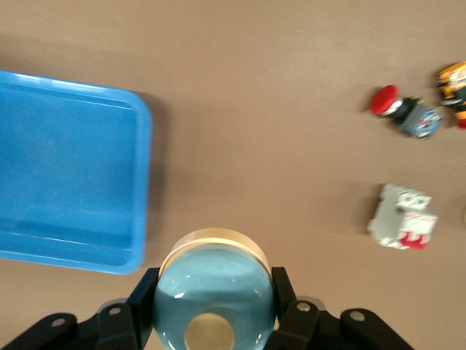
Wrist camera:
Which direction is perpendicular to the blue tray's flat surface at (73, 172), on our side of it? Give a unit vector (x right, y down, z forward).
[-0.03, 0.31, -0.95]
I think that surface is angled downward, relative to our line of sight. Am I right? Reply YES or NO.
YES
